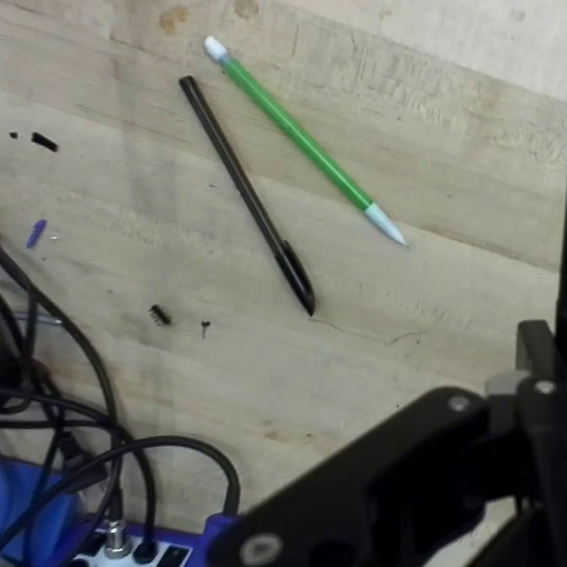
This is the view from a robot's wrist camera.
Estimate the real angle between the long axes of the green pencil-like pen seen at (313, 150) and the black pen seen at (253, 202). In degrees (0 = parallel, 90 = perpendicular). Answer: 19 degrees
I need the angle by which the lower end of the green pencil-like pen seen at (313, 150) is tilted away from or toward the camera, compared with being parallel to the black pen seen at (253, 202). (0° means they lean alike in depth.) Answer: toward the camera by 7 degrees
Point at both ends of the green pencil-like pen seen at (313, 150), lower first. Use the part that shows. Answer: (406, 246) and (205, 39)
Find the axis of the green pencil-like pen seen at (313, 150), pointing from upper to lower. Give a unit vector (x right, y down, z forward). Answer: (0.72, 0.70, 0.04)
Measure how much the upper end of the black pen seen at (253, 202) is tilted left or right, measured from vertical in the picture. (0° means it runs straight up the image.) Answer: left by 30 degrees
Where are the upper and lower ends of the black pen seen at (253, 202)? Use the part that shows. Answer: (182, 77) and (316, 312)
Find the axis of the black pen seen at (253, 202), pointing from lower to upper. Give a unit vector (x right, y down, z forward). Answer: (-0.47, -0.85, -0.22)
